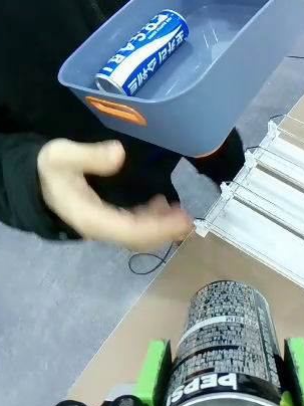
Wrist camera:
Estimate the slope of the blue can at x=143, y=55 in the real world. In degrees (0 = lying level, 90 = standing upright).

1 degree

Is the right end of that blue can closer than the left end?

no

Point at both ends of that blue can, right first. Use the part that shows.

x=183, y=18 and x=105, y=94

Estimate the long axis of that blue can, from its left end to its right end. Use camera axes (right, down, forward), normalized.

(0.59, -0.79, 0.18)

